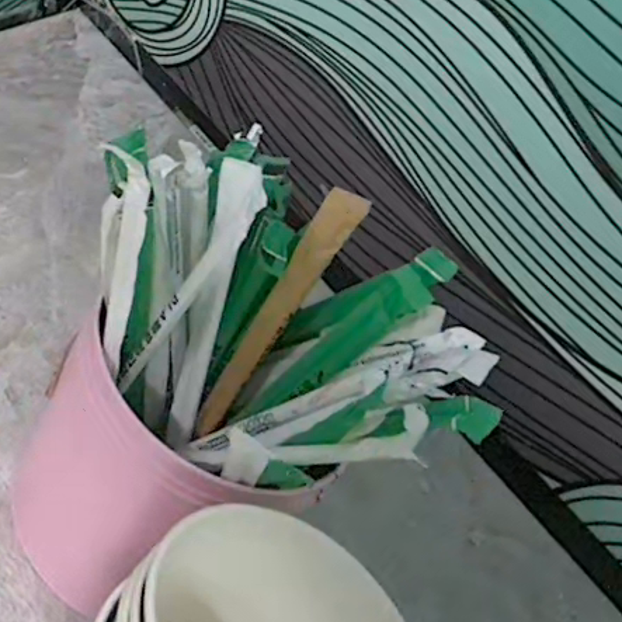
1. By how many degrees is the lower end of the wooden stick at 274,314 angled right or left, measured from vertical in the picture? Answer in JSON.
{"direction": "left", "degrees": 33}
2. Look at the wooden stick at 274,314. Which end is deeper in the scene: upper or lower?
the lower end
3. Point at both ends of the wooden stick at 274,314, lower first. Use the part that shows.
198,434 and 353,192
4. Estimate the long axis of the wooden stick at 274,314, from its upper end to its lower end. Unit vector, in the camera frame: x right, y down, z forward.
(-0.50, 0.77, 0.40)
